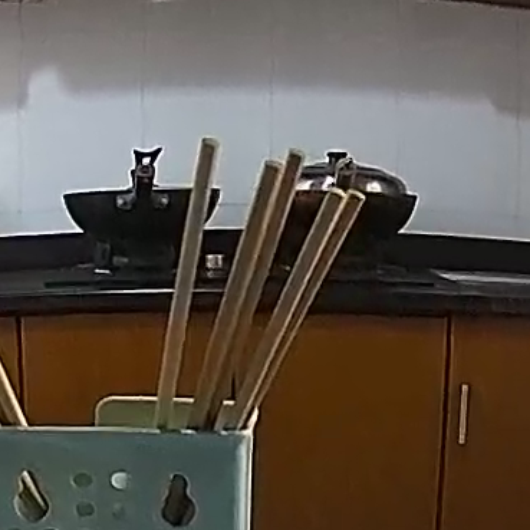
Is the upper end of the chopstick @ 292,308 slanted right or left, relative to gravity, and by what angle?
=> Right by 23°
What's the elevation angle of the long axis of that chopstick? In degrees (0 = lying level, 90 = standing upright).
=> 61°
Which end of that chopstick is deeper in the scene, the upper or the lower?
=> The lower end
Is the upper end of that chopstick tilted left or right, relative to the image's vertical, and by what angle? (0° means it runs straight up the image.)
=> Right by 26°
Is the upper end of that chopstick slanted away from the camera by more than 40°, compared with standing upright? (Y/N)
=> N
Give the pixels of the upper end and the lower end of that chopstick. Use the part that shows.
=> 351,187 and 234,430
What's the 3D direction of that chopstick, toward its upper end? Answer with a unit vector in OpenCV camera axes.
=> x=0.38, y=-0.85, z=-0.36
